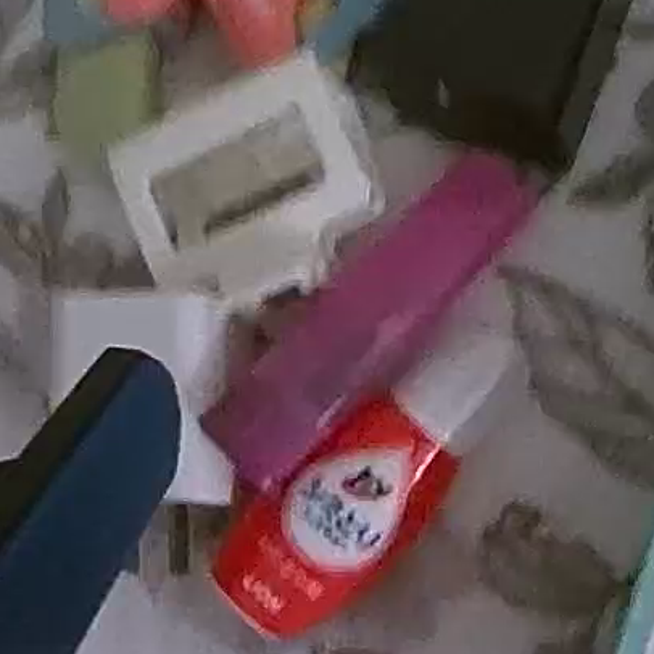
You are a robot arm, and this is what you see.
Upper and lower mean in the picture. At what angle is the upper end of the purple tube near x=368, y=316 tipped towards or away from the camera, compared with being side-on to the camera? Away by 13°
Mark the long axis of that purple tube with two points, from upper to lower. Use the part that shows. x=516, y=163 and x=222, y=468
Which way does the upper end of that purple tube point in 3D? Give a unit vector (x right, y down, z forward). (0.69, -0.70, 0.18)
